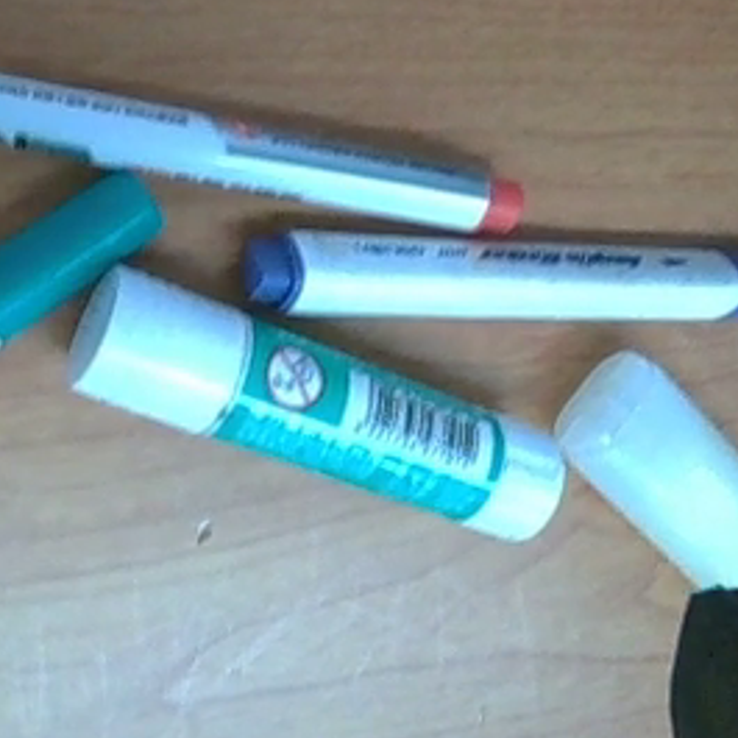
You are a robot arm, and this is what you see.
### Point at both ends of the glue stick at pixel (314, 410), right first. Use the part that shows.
(559, 500) and (80, 324)

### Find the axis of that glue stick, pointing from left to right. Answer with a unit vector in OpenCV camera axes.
[0.83, 0.32, 0.45]

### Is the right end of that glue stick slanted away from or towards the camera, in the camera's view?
Away.

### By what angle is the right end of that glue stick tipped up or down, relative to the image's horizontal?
20 degrees down.

